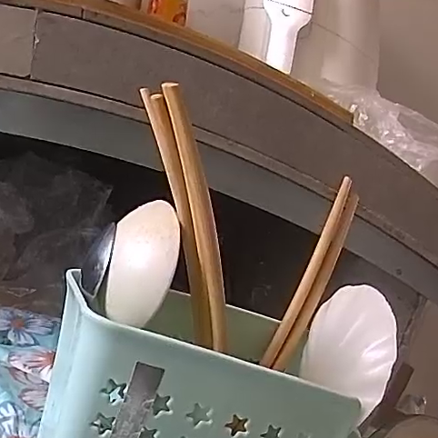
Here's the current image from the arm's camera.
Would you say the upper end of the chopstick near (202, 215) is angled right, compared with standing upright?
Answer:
no
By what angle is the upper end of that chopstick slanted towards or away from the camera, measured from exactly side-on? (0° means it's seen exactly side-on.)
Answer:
15° towards
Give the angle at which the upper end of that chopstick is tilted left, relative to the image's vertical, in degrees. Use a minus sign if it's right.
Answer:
11
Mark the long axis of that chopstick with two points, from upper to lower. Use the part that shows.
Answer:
(168, 82) and (220, 352)
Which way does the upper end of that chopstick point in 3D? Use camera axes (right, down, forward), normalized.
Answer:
(-0.11, -0.96, -0.25)
